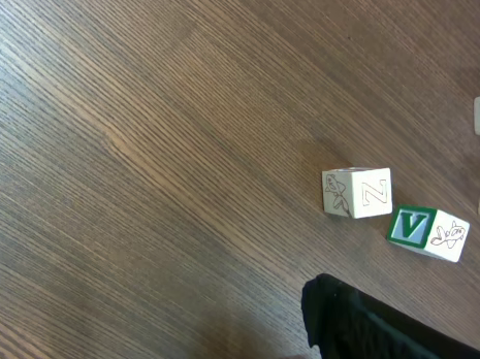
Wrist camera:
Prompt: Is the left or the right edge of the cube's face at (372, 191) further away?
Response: Right.

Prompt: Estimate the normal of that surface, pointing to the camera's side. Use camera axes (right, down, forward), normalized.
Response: (0.38, 0.07, -0.92)

